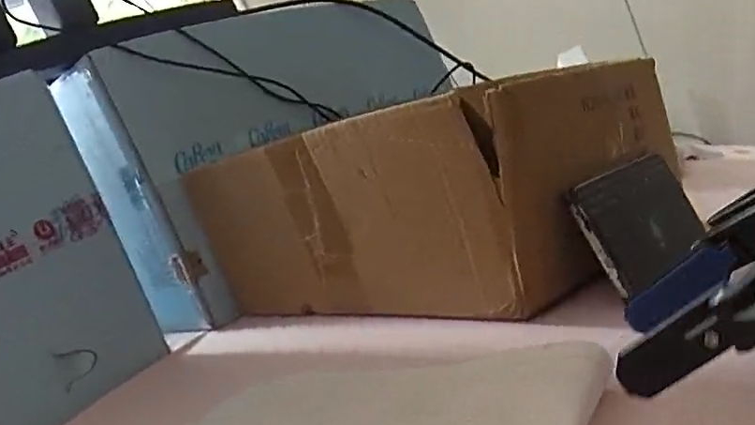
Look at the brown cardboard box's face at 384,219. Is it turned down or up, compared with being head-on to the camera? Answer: Down.
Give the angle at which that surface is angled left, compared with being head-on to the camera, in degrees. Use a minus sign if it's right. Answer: 43
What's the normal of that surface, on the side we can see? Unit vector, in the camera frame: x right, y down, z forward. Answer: x=-0.64, y=0.36, z=-0.68
